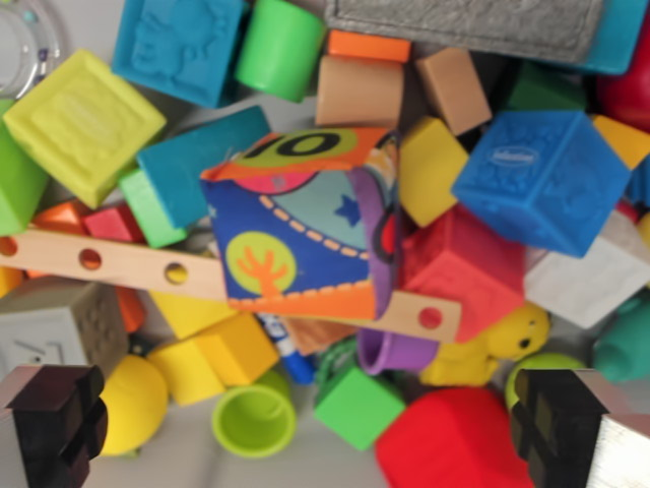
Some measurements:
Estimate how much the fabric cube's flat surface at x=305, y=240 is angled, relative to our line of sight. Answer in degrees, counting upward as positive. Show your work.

Normal (right, down, forward): [-0.19, 0.37, -0.91]
Result: -22

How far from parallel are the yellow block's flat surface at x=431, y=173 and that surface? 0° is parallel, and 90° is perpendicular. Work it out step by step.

Normal (right, down, forward): [-0.07, 0.30, -0.95]
Other normal: [-0.19, 0.37, -0.91]
Result: 8 deg

